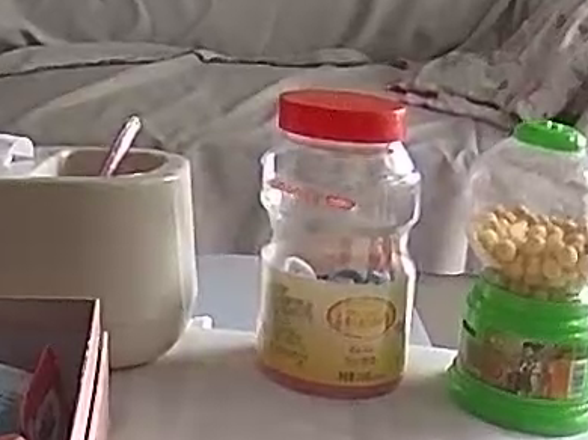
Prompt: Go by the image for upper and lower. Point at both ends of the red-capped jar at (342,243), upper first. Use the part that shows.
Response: (349,90) and (329,396)

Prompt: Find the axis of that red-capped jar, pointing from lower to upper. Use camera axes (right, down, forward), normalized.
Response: [0.08, -0.99, -0.11]

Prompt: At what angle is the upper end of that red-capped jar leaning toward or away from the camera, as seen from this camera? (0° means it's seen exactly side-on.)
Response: toward the camera by 7 deg

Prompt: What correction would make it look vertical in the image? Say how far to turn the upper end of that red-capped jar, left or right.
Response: turn it left by 4 deg

